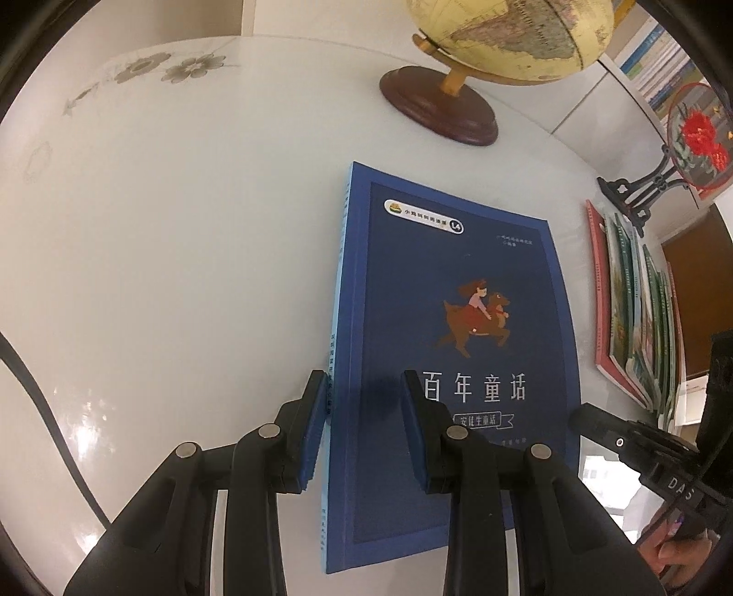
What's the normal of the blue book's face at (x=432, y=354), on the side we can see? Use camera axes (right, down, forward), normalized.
x=0.23, y=-0.36, z=-0.91
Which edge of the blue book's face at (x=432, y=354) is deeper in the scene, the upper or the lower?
upper
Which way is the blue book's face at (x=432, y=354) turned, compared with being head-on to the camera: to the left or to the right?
right
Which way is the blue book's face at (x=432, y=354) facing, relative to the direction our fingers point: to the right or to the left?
right
